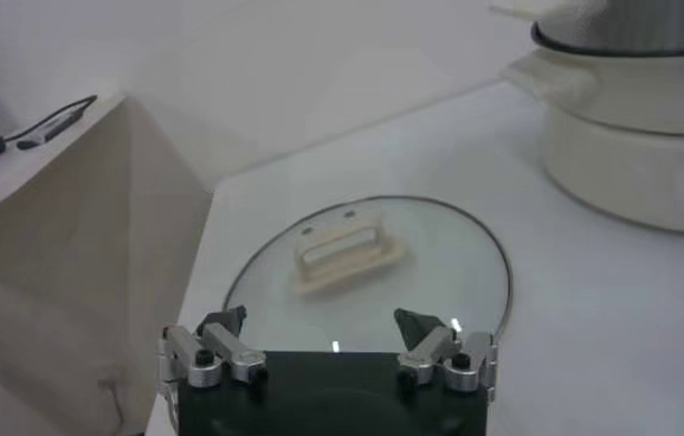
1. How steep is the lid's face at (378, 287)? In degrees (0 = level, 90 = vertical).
1°.
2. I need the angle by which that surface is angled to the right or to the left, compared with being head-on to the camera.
Left by 16°.
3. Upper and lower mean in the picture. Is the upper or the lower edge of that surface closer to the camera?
Lower.
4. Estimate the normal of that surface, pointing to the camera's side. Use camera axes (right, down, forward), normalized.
(-0.27, -0.77, -0.58)
